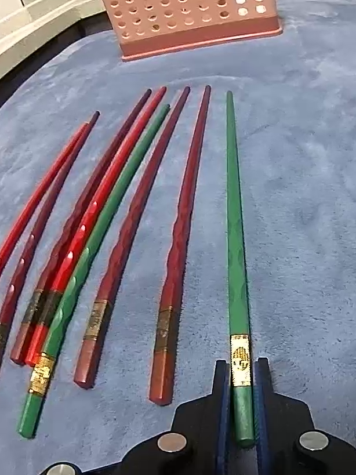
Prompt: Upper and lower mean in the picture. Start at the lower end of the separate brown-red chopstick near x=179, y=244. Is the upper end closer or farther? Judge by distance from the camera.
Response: farther

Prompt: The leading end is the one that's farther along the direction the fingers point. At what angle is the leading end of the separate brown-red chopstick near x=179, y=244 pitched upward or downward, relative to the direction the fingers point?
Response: upward by 42°

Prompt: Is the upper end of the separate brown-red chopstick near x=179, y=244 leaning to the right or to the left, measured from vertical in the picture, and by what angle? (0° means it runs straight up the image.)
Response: to the right by 9°

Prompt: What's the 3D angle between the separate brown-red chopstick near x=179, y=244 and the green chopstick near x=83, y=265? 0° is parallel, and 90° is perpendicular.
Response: 8°

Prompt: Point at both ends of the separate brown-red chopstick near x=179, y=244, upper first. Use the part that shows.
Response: x=208, y=85 and x=159, y=404

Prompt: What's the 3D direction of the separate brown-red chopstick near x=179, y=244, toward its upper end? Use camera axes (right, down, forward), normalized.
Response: [0.12, -0.76, 0.64]

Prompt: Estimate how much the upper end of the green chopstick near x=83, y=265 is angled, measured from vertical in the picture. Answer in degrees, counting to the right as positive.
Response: 23

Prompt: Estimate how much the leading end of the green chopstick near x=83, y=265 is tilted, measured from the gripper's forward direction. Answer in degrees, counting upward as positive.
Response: 44

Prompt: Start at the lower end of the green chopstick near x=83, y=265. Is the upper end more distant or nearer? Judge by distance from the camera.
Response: more distant

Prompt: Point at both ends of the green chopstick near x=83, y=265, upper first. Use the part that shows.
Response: x=167, y=104 and x=24, y=437

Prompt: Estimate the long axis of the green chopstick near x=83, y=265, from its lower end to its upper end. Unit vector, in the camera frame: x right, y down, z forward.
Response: [0.25, -0.77, 0.58]

